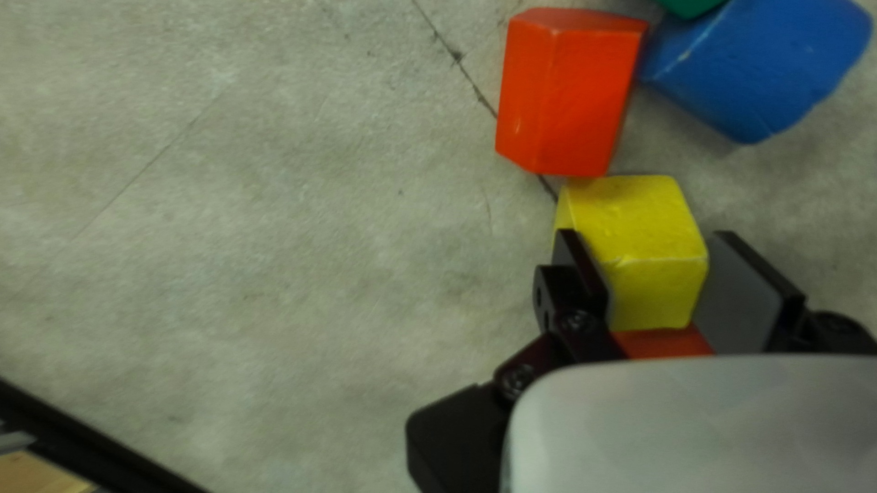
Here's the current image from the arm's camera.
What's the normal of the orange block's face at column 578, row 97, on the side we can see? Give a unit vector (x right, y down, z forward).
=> [-0.10, 0.57, -0.82]
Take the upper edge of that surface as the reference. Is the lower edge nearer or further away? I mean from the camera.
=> Further away
